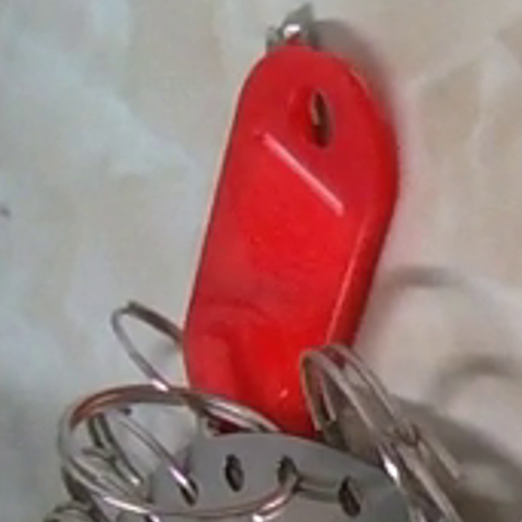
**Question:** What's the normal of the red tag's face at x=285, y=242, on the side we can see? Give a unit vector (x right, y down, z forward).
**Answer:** [-0.82, 0.09, -0.56]

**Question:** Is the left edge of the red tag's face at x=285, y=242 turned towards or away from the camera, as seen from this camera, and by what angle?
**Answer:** Away by 55 degrees.

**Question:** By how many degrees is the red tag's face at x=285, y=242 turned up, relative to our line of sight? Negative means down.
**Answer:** -8

